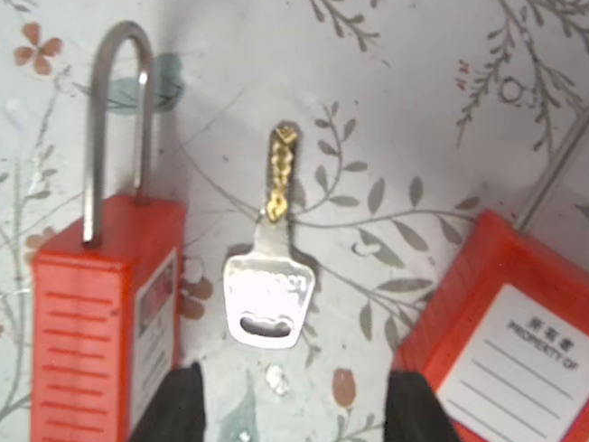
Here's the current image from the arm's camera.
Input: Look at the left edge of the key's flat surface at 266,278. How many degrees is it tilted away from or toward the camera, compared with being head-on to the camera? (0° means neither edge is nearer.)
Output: 8 degrees away from the camera
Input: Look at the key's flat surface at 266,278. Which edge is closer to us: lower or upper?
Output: The upper edge
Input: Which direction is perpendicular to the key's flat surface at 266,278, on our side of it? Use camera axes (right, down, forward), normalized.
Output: [-0.09, 0.33, -0.94]
